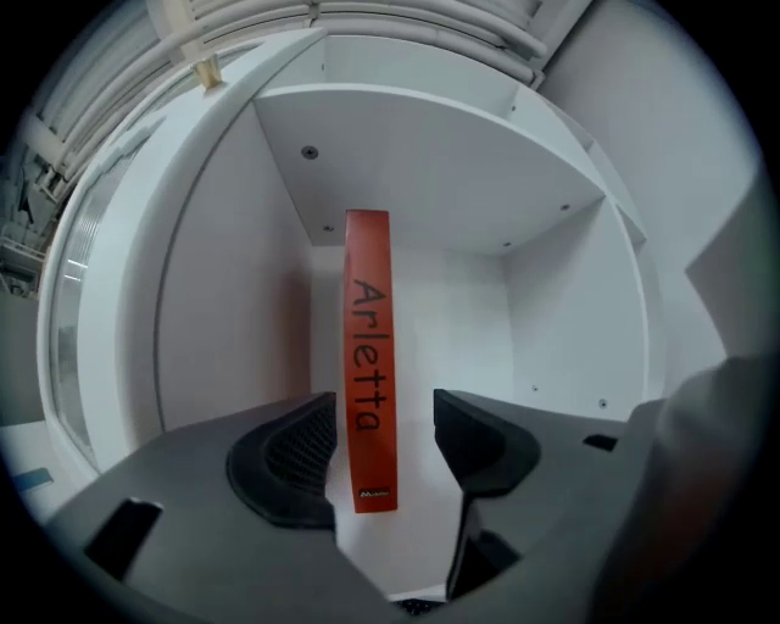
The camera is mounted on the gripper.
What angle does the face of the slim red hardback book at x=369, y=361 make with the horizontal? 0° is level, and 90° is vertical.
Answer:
90°
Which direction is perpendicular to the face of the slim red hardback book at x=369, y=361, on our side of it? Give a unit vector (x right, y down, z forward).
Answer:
x=0.15, y=-0.15, z=-0.98
